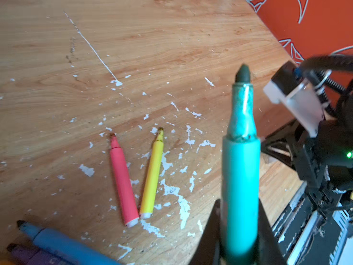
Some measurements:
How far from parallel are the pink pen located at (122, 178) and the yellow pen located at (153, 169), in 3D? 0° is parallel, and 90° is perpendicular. 25°
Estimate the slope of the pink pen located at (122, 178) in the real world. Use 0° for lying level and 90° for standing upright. 0°
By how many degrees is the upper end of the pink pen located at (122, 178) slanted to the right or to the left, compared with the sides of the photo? 12° to the left
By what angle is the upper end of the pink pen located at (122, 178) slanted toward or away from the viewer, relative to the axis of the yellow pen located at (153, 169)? 3° away from the viewer
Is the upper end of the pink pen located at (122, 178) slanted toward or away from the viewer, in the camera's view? Away from the viewer
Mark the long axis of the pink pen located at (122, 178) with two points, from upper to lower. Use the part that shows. (112, 133) and (132, 226)
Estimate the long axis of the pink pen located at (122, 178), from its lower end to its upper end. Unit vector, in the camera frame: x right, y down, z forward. (-0.32, -0.88, 0.34)
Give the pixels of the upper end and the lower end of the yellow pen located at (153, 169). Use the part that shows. (161, 127) and (145, 218)
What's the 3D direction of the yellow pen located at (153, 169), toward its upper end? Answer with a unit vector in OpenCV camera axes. (0.10, -0.91, 0.40)
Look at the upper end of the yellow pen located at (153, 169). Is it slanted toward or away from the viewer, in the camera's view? Away from the viewer
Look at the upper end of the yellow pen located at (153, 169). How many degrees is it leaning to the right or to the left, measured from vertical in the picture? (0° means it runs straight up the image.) 10° to the right
